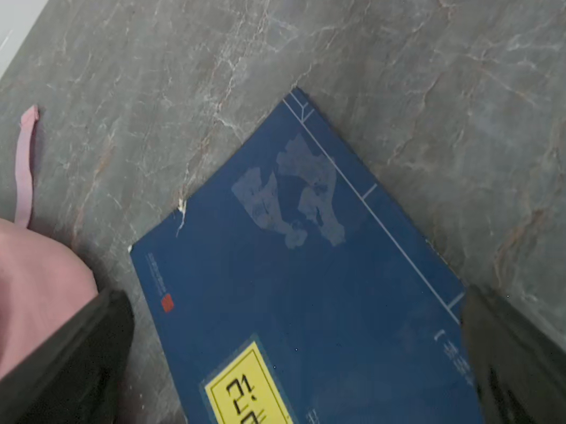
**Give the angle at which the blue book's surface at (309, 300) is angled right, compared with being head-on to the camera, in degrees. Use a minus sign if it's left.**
-25

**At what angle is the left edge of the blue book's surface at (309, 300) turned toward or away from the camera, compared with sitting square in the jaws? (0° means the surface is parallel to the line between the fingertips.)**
27 degrees away from the camera.

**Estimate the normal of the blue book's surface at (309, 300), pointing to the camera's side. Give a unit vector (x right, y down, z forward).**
(-0.48, -0.11, -0.87)

